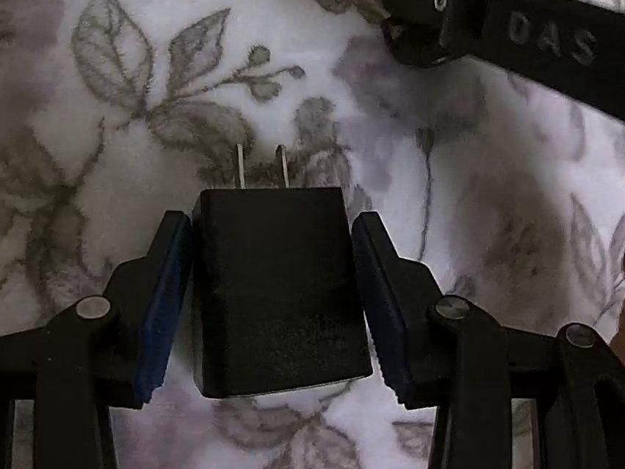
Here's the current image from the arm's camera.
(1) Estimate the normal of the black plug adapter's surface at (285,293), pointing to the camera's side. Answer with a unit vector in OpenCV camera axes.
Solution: x=0.26, y=-0.18, z=-0.95
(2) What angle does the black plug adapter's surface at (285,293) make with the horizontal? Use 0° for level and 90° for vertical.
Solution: 5 degrees
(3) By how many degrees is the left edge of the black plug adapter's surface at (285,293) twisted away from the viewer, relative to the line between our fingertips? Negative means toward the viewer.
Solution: -9
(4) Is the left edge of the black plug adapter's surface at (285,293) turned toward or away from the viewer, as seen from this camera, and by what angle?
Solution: toward by 12 degrees
